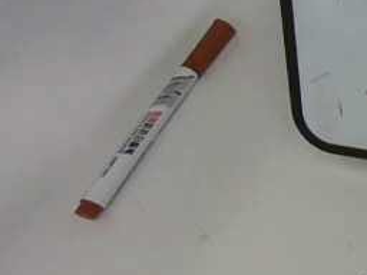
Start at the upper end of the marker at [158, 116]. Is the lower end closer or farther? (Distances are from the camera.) closer
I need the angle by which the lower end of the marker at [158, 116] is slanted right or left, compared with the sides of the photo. 37 deg left
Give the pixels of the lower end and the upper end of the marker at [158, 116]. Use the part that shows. [83, 216] and [227, 23]
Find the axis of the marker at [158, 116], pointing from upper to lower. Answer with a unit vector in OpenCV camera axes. [-0.50, 0.82, -0.28]
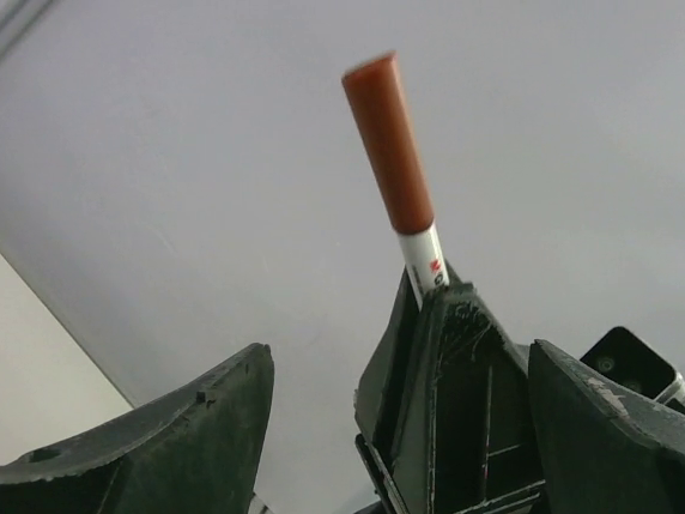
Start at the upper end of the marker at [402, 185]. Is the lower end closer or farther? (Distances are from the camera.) farther
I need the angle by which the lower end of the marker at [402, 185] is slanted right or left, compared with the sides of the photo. 17 deg right
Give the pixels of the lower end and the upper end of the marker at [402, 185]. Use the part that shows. [437, 300] and [364, 60]
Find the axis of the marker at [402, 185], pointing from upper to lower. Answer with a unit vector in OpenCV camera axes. [0.32, 0.74, 0.59]
